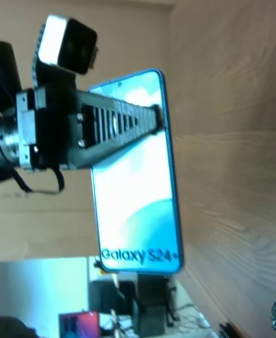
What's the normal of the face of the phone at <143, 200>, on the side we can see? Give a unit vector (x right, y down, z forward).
(-0.50, 0.01, -0.87)
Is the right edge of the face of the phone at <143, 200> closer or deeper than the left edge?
closer
